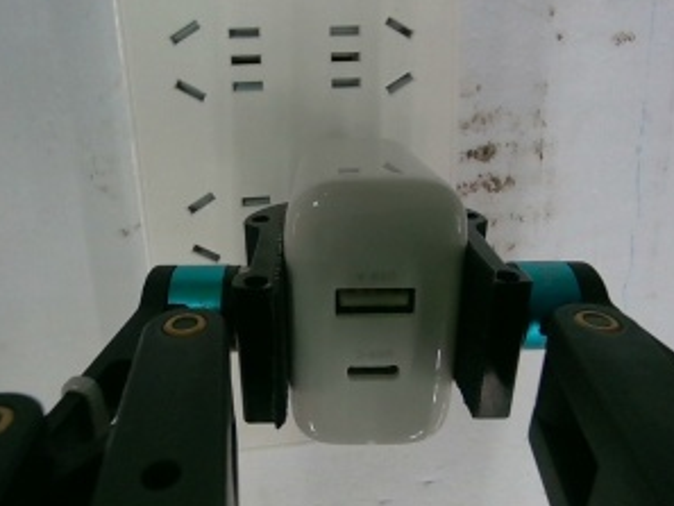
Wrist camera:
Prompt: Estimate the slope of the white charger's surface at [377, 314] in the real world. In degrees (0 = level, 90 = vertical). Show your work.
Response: Normal (right, down, forward): x=0.05, y=0.31, z=-0.95
Up: x=0.18, y=0.25, z=-0.95
Result: 8 degrees

